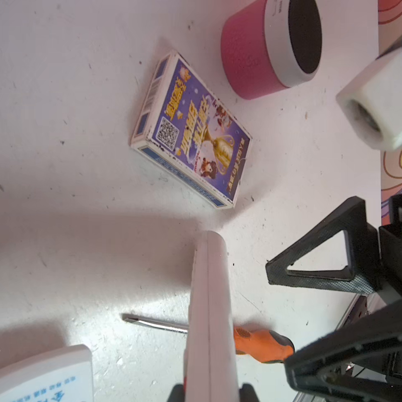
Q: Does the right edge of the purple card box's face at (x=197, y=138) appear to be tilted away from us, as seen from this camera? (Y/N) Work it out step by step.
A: Normal (right, down, forward): x=0.69, y=-0.01, z=-0.72
Result: Y
